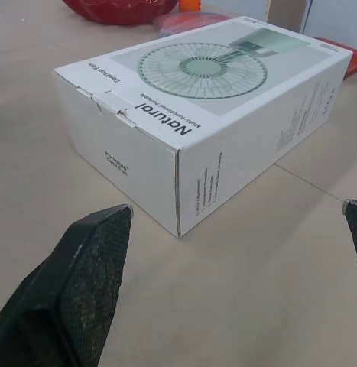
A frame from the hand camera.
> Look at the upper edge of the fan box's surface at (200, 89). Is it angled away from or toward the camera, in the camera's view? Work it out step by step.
Normal (right, down, forward): [-0.02, -0.70, -0.71]
Result: away
